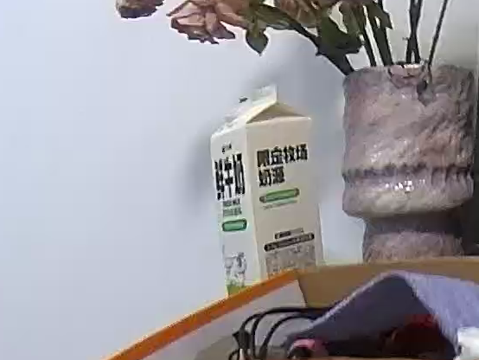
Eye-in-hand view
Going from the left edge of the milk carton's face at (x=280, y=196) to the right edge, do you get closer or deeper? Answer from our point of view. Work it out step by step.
Normal (right, down, forward): x=0.44, y=-0.08, z=-0.89
Result: deeper

